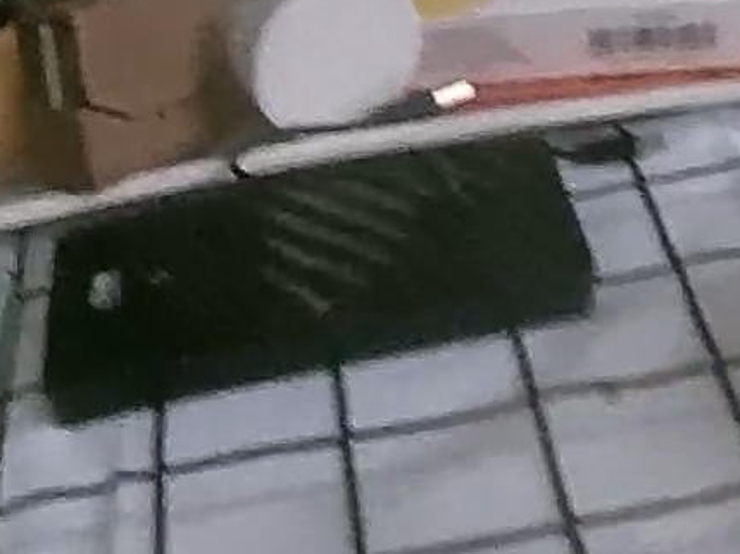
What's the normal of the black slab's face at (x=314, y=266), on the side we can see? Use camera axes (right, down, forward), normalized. (-0.09, -0.71, -0.70)
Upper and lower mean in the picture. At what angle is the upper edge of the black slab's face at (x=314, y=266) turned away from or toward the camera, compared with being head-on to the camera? away by 46°
